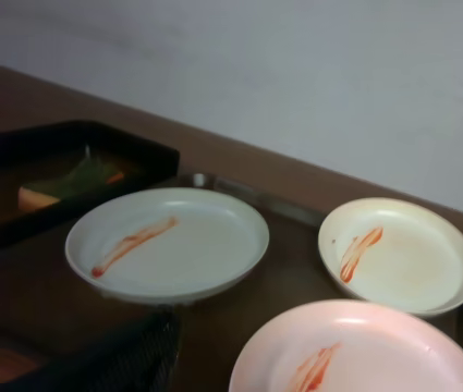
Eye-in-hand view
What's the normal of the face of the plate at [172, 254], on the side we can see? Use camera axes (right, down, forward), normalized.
[0.06, -0.86, -0.50]
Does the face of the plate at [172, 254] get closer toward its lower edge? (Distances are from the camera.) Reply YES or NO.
YES
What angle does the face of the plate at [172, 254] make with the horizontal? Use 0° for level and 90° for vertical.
1°
